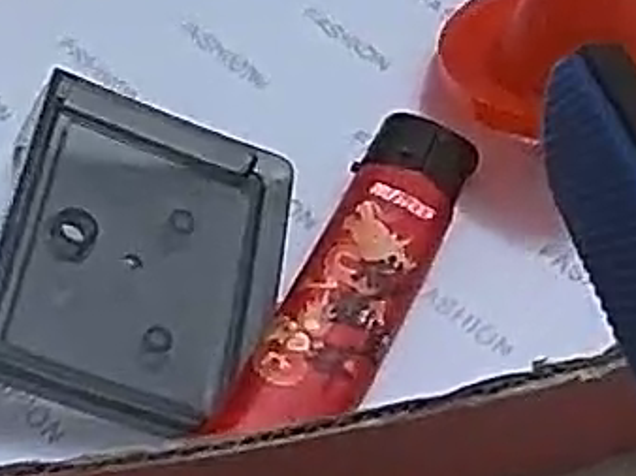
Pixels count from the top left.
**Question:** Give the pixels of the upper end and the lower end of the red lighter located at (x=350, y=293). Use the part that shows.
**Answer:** (x=438, y=123) and (x=256, y=459)

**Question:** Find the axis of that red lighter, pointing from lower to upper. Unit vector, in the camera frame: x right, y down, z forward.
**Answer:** (0.40, -0.72, 0.57)

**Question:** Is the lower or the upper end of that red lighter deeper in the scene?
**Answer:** upper

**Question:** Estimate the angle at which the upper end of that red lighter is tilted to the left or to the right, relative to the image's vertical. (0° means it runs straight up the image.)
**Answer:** right by 28°

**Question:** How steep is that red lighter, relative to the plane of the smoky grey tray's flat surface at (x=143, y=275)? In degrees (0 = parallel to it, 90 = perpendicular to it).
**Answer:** 1°

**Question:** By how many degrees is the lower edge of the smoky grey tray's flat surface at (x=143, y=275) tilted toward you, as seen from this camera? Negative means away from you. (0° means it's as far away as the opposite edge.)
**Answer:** 22

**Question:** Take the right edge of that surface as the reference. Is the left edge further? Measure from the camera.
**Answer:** no

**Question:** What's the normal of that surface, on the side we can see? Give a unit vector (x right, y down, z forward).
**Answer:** (0.48, -0.39, -0.78)

